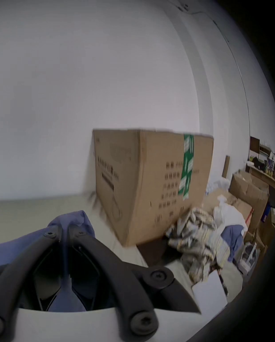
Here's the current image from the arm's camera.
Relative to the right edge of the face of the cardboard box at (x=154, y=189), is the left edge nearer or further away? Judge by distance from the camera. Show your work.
Normal (right, down, forward): [0.49, 0.30, -0.82]
Result: nearer
